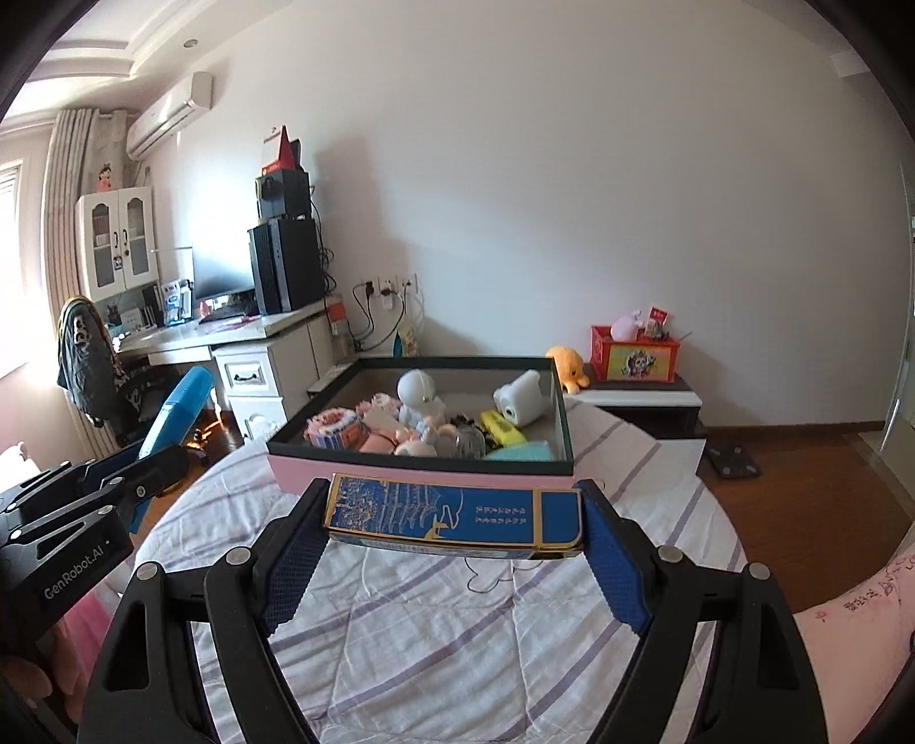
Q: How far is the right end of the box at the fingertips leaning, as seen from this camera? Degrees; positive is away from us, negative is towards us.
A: -2
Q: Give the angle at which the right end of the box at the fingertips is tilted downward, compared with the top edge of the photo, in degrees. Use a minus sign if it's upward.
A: 4
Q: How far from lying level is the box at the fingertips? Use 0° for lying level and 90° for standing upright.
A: 7 deg
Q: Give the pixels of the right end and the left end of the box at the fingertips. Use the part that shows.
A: x=582, y=523 and x=326, y=507
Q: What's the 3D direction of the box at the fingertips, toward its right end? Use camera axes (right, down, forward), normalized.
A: (1.00, 0.05, -0.04)
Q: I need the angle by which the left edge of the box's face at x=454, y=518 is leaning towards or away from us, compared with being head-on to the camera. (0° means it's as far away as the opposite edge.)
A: 0 deg
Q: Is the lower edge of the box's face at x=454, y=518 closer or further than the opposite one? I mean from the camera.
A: Closer
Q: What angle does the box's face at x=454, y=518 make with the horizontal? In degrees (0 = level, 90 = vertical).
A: 26 deg
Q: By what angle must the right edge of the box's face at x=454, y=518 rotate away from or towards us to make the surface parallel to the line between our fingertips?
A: Turn it away from us by 1 deg
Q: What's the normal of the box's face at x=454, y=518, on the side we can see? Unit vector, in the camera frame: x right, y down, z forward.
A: (0.00, -0.69, -0.72)
